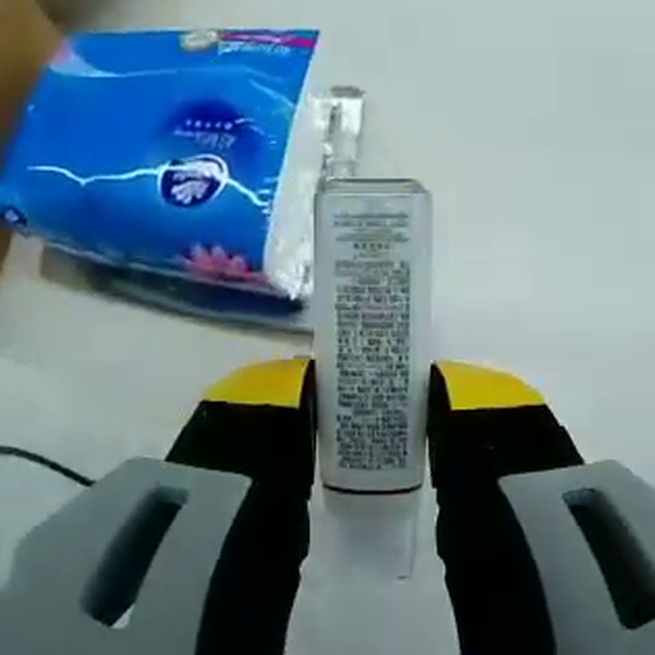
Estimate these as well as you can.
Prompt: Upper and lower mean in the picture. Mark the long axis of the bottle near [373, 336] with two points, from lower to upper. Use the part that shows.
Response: [373, 494] and [372, 177]

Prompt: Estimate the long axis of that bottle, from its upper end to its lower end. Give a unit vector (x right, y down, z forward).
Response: (0.01, 0.98, 0.22)

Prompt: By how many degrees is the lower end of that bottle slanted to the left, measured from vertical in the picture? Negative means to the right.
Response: 0

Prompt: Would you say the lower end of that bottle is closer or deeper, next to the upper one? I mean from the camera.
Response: deeper

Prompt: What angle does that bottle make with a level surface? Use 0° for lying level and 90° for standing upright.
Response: 21°

